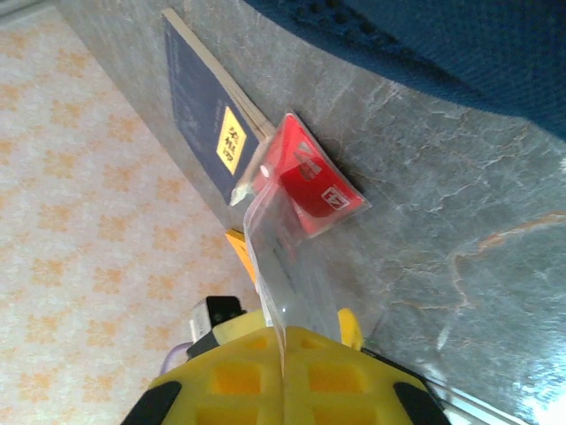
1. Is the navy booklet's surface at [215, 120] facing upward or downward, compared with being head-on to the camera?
down
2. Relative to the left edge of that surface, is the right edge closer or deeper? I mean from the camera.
closer
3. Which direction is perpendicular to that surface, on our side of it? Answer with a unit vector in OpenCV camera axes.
(-0.76, 0.54, -0.36)
